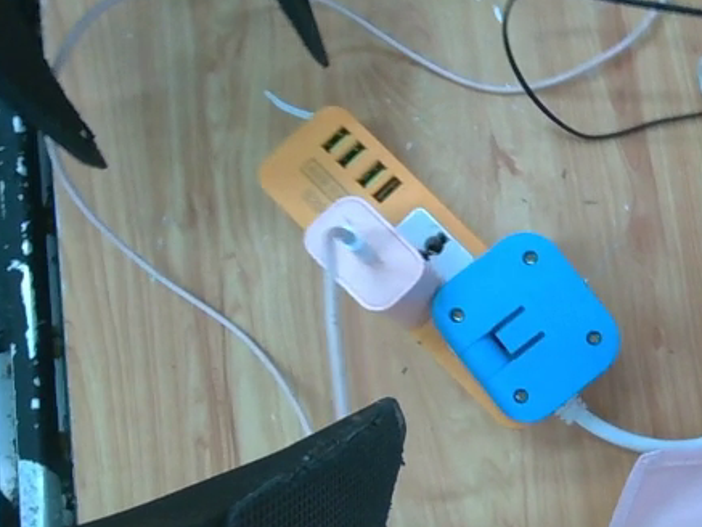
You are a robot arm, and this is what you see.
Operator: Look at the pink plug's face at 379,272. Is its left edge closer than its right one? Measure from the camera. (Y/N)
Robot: N
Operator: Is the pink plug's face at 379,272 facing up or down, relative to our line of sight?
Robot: Up
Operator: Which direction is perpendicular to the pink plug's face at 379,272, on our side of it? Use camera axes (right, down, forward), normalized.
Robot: x=-0.31, y=-0.27, z=-0.91
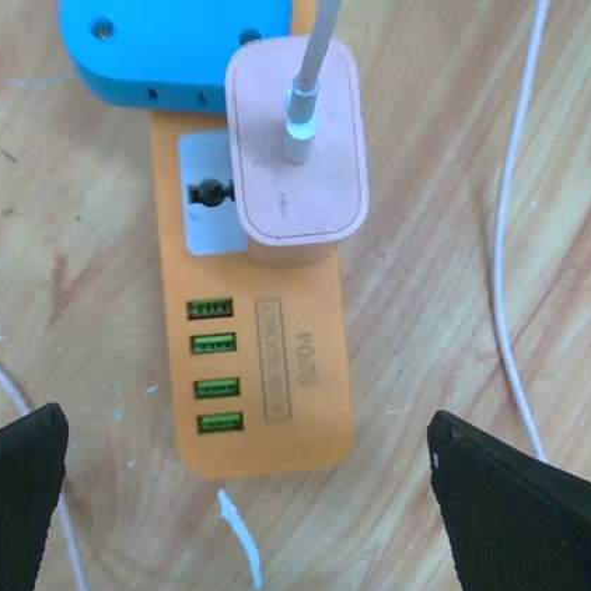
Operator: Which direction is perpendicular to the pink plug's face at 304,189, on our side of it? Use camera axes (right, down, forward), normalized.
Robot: x=0.07, y=-0.03, z=-1.00
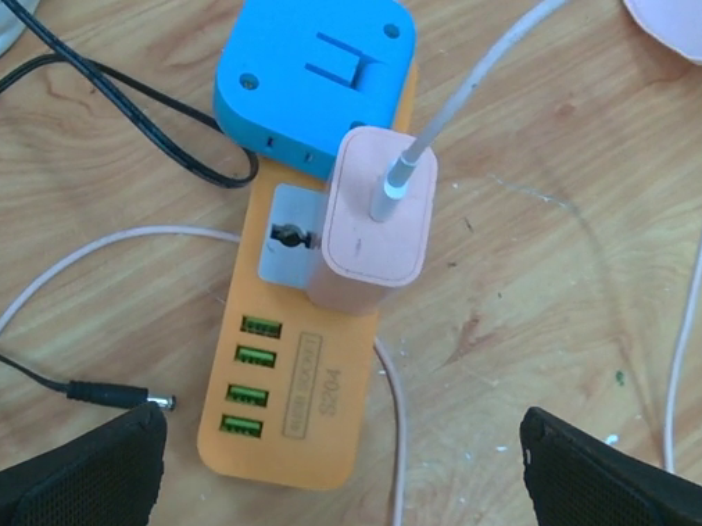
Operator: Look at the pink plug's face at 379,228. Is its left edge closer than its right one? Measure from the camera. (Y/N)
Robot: Y
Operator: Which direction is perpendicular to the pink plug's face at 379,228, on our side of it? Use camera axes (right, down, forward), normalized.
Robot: x=0.18, y=-0.24, z=-0.95
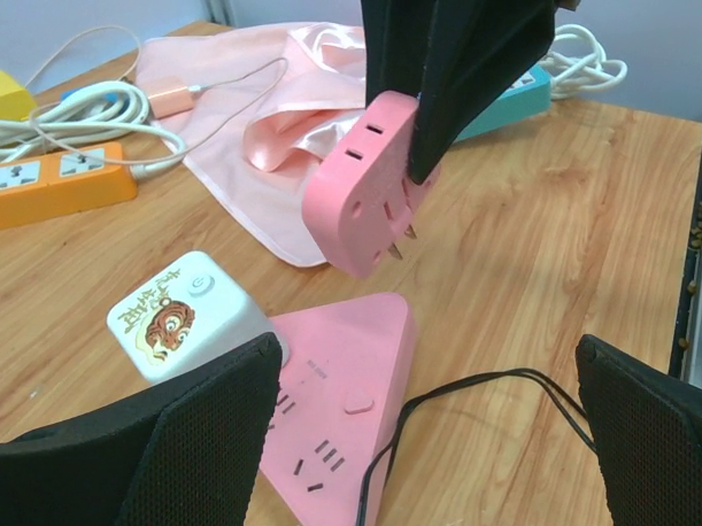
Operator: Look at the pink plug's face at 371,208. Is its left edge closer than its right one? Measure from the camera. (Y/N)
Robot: Y
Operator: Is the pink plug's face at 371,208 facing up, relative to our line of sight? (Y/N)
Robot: N
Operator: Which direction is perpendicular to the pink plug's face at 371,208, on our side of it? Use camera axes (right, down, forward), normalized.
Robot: x=0.78, y=0.42, z=-0.47
